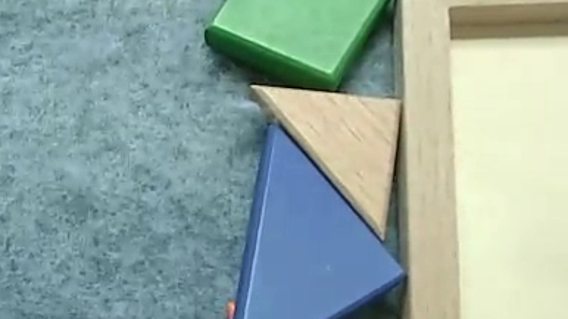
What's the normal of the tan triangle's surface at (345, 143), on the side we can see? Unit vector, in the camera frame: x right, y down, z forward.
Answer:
(0.09, -0.41, -0.91)
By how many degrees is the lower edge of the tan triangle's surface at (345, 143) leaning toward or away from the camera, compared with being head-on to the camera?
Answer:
toward by 26 deg
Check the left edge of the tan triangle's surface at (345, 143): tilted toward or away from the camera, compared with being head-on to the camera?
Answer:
toward
